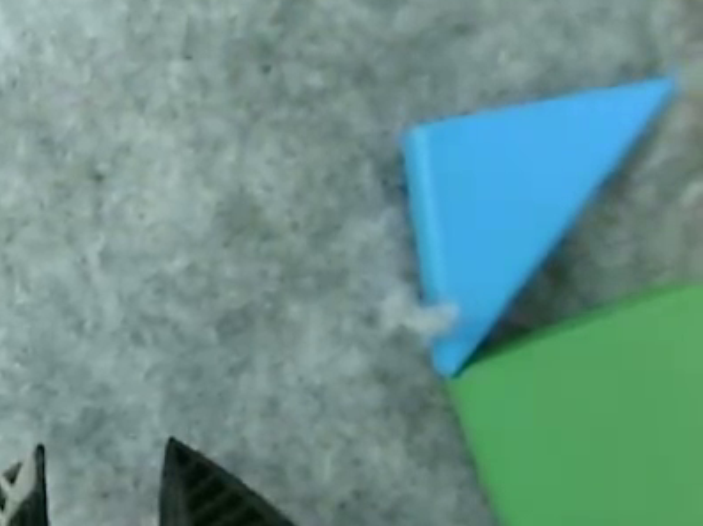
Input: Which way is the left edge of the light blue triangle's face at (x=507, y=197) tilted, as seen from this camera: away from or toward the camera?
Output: Toward
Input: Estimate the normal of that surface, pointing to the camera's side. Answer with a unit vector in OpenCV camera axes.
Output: x=0.15, y=-0.01, z=-0.99
